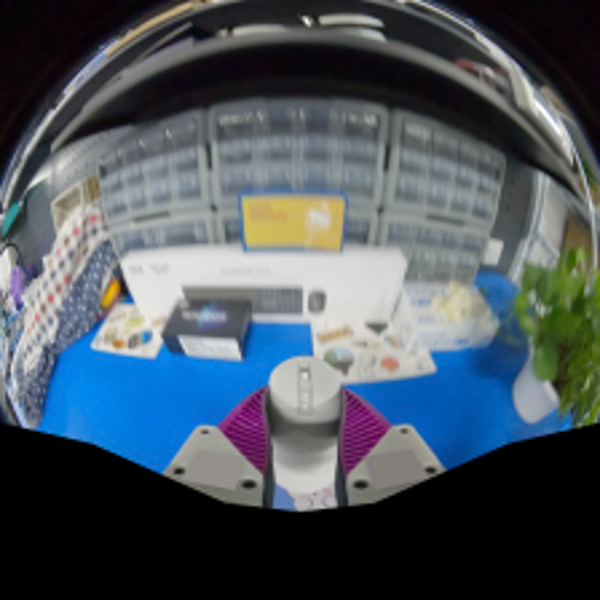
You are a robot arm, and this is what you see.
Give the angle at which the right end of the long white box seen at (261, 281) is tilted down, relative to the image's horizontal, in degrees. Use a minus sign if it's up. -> 3
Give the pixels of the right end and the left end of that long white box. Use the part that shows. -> (405, 290) and (121, 277)
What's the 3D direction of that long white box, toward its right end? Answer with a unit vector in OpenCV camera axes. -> x=1.00, y=0.05, z=0.03
